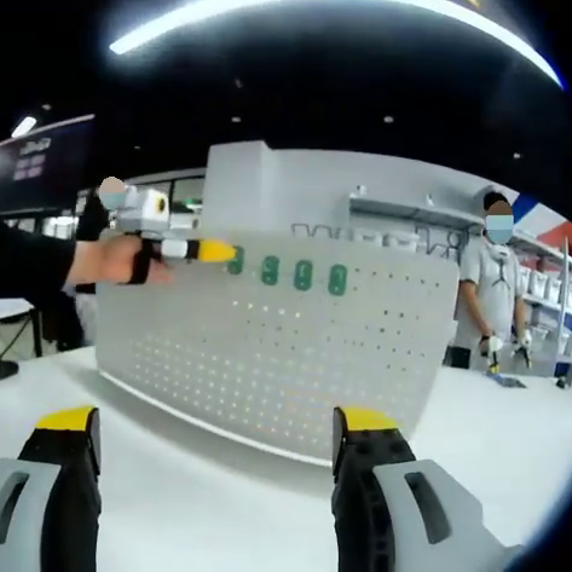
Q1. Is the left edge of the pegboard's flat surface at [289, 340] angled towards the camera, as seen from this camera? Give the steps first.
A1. Normal (right, down, forward): x=-0.21, y=0.04, z=-0.98
Result: No.

